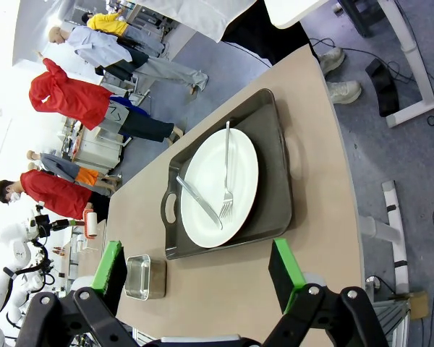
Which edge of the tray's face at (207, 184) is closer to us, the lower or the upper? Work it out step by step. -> Normal (right, down, forward): x=-0.72, y=-0.28, z=-0.64
Result: lower
